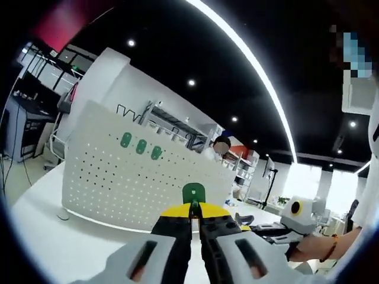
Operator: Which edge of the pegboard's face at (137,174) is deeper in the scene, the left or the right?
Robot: right
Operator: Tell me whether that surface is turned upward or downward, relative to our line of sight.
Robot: down
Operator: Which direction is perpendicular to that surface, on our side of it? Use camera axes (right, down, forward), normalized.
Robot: (0.53, 0.08, -0.84)
